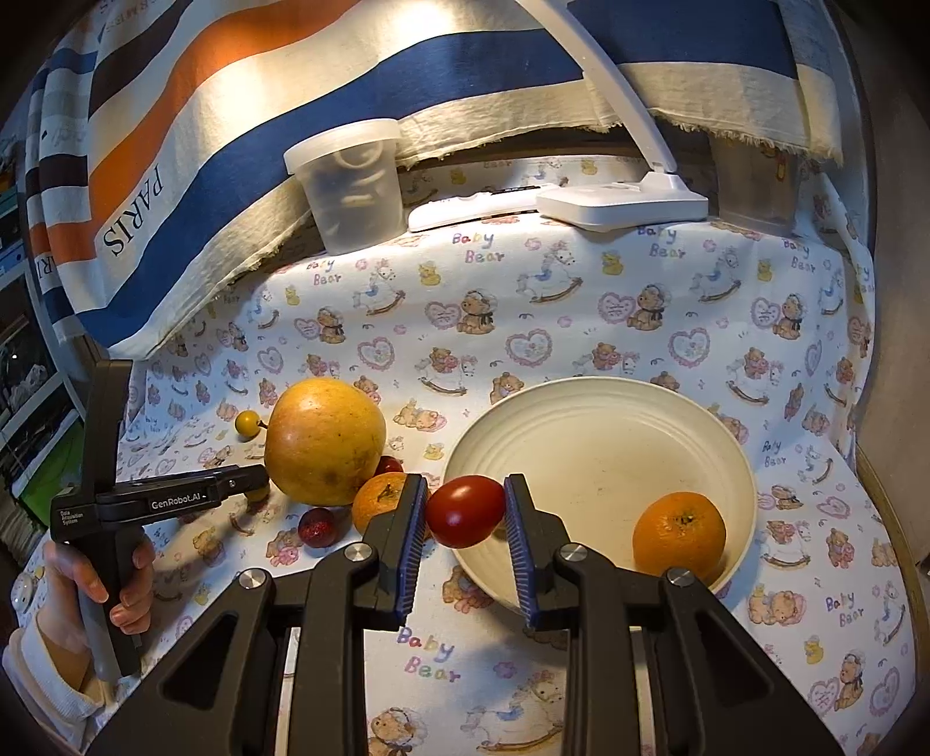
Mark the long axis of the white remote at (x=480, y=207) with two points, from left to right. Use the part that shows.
(x=406, y=222) and (x=555, y=197)

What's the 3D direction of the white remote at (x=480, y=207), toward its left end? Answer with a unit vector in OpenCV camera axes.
(-0.98, 0.14, 0.13)

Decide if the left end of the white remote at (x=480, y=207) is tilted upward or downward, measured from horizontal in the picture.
Down

